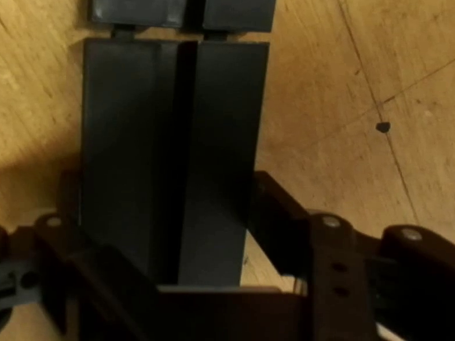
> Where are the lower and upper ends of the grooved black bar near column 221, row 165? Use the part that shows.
column 205, row 290 and column 236, row 42
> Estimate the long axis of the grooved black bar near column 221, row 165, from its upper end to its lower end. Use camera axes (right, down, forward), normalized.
x=-0.13, y=0.96, z=0.24
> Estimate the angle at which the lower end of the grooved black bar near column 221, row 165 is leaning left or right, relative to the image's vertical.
7° left
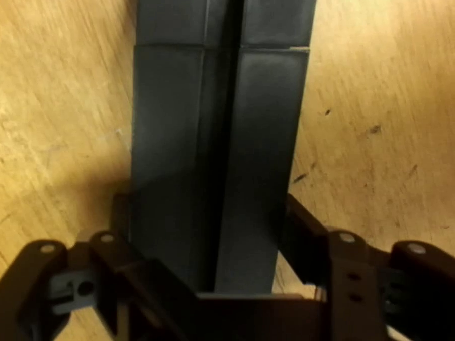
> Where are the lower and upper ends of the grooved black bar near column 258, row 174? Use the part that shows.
column 242, row 298 and column 274, row 49
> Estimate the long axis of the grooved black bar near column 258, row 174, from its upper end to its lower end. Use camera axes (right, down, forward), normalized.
x=-0.10, y=0.95, z=0.30
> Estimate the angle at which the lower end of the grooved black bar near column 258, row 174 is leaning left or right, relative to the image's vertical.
7° left
